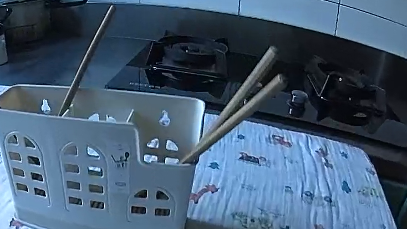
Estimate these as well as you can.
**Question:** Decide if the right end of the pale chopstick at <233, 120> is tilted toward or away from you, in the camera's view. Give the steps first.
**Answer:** Ends: right <284, 76>; left <181, 163>
Axis, left to right (right, down, forward): (0.53, -0.50, -0.69)
Result: Toward me.

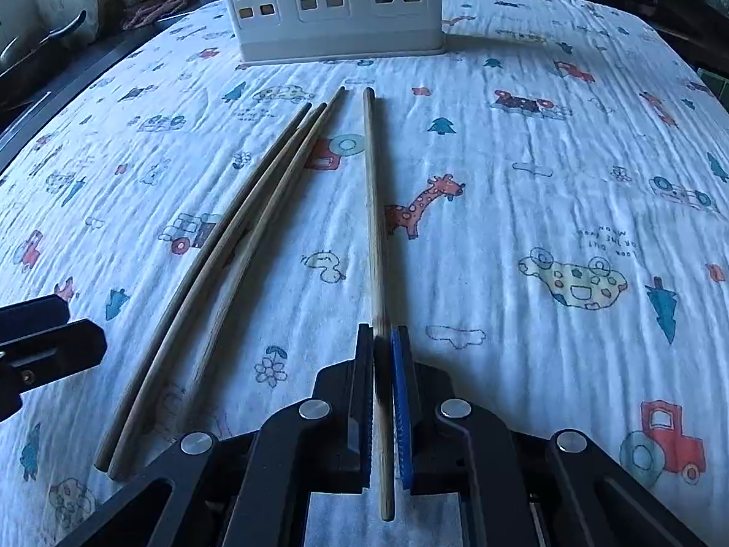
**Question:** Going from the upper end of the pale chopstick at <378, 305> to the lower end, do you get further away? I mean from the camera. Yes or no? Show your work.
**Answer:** Ends: lower <389, 520>; upper <368, 87>
Axis, upper to lower (right, down, forward): (0.02, 0.82, -0.57)
Result: No.

